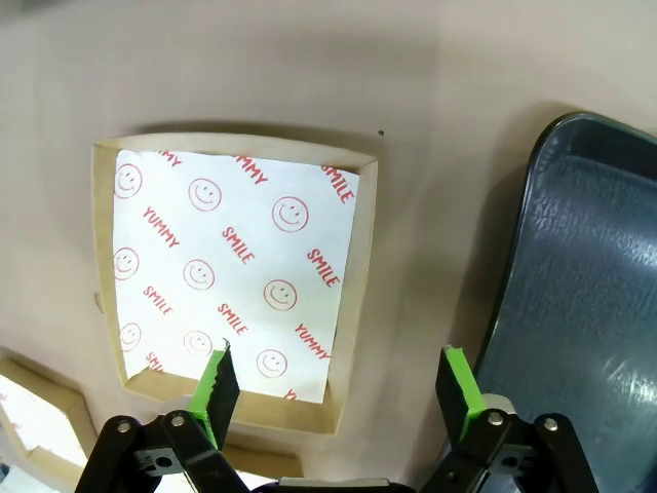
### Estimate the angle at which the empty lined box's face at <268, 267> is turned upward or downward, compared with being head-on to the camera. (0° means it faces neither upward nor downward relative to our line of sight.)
Down by 22°.

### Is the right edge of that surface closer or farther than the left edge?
Closer.

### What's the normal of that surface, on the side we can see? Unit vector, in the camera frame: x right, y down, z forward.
[-0.08, 0.31, -0.95]

